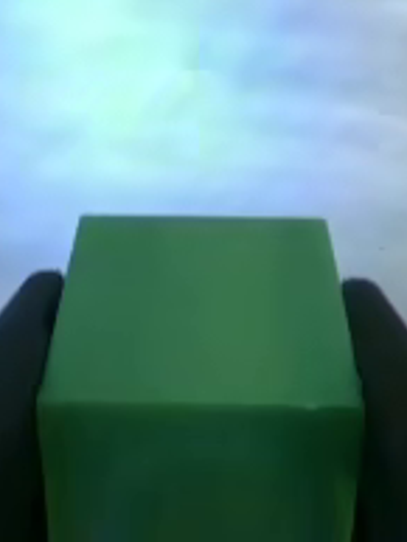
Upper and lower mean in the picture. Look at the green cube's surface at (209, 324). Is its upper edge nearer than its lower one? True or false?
False.
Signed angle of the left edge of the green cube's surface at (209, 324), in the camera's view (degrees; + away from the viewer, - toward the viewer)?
-3
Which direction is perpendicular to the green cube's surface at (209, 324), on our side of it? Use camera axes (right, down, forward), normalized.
[0.03, -0.73, -0.69]
